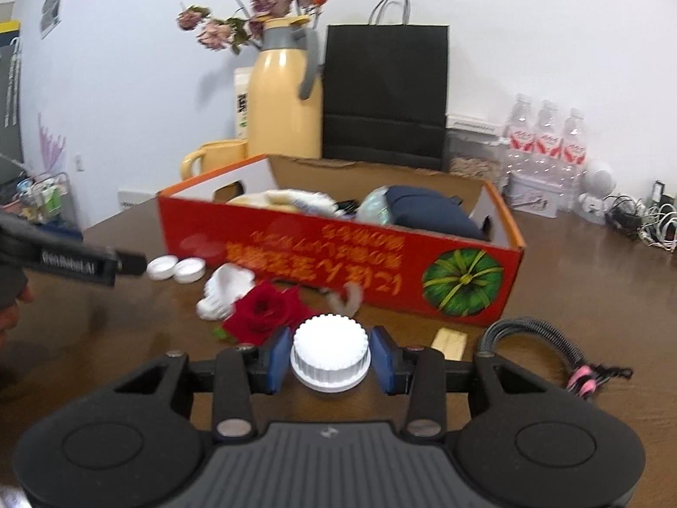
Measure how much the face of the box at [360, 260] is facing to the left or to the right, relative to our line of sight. 16° left
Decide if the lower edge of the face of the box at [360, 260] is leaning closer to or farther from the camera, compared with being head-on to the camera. farther
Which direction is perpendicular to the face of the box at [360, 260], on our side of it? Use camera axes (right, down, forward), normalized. x=-0.30, y=0.45, z=-0.84
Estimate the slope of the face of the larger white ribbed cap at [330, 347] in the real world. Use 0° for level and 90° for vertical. 10°
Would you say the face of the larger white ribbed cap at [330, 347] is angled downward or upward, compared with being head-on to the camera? up
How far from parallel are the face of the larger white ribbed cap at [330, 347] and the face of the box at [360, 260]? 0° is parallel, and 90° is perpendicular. 82°
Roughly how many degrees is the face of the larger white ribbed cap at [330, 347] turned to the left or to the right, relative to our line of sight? 1° left
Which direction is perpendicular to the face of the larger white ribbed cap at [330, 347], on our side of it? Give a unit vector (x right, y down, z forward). x=0.00, y=-0.80, z=-0.60
